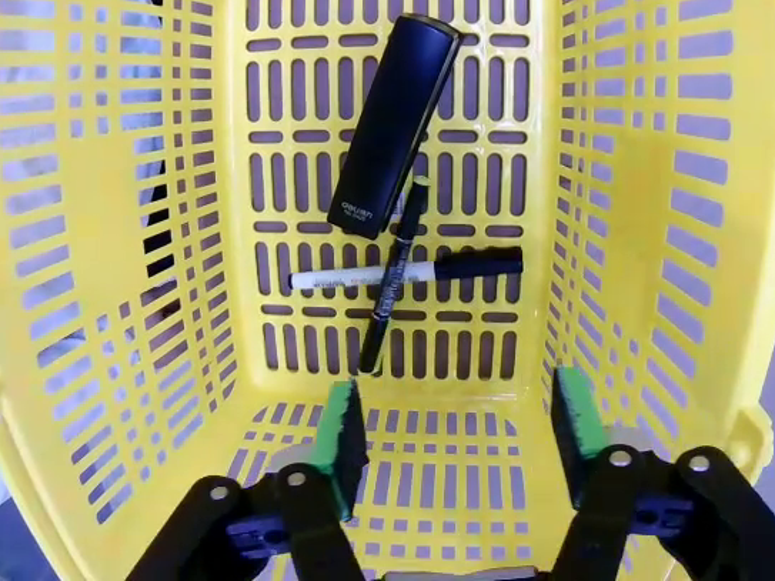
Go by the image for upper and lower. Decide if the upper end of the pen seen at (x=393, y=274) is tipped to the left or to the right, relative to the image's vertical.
to the right

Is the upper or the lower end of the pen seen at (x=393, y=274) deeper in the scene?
the lower end

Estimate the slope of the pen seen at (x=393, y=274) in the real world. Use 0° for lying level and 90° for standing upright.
0 degrees

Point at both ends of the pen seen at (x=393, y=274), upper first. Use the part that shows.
(x=422, y=177) and (x=364, y=372)

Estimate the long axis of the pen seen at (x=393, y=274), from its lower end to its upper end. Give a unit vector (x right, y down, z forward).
x=0.27, y=-0.89, z=-0.36

